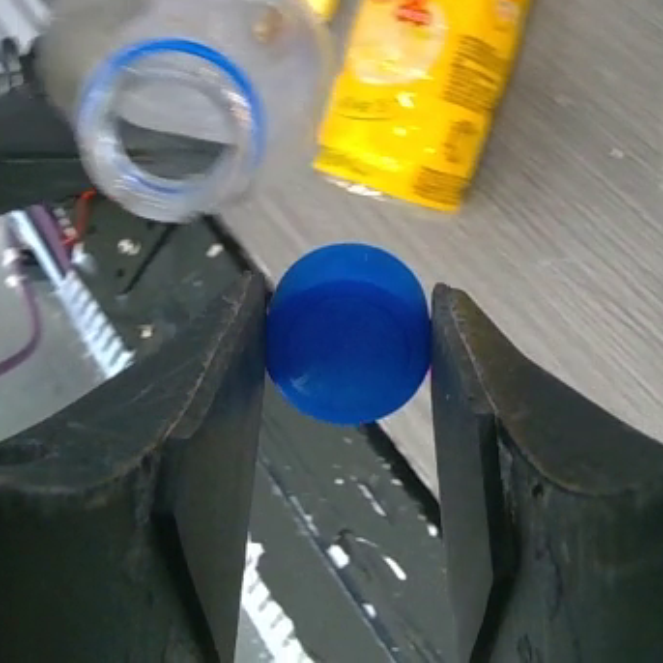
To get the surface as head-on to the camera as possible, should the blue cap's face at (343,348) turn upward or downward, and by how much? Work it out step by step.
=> Normal (right, down, forward): [-0.03, 0.35, -0.94]
Result: turn it up by 22°
